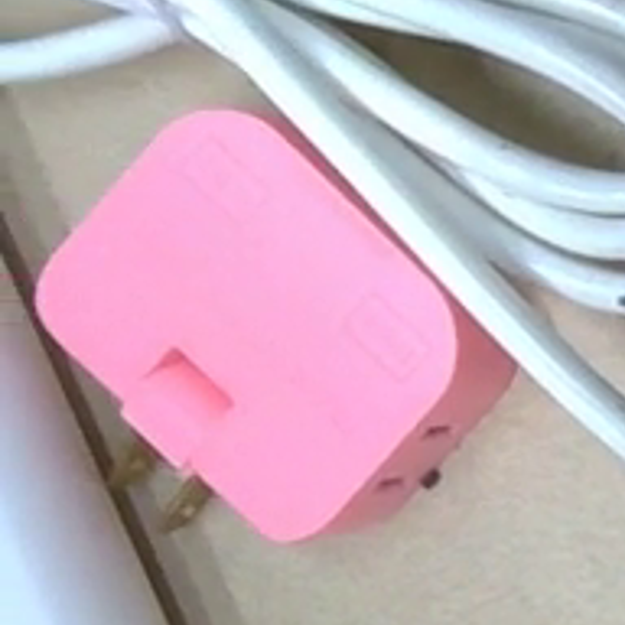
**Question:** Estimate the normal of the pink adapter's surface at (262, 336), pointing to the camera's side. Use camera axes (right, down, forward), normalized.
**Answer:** (-0.65, 0.02, -0.76)

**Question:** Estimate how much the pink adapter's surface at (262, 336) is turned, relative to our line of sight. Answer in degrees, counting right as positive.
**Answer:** -42

